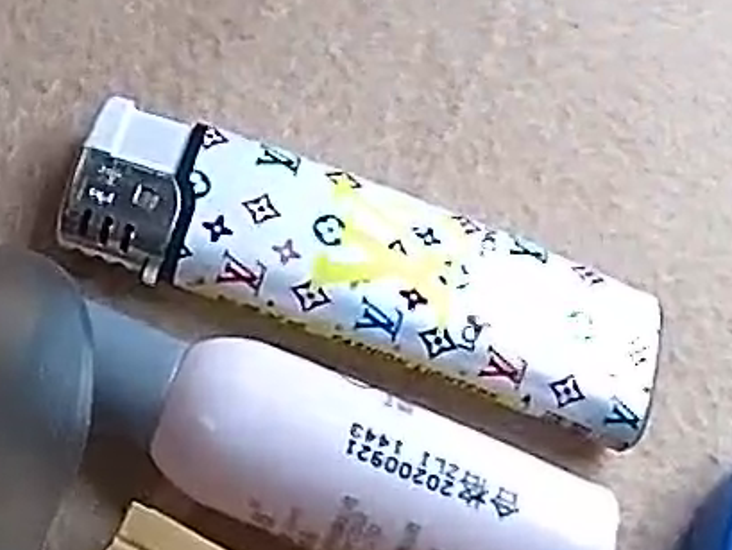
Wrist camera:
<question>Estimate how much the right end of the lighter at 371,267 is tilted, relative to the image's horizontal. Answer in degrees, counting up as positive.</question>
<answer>-20</answer>
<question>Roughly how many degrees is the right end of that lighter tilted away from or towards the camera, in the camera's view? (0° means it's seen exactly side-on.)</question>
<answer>Away from the camera by 5°.</answer>
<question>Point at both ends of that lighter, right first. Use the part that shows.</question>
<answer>661,384 and 73,165</answer>
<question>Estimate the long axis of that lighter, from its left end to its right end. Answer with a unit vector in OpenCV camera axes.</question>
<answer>(0.94, 0.33, 0.08)</answer>
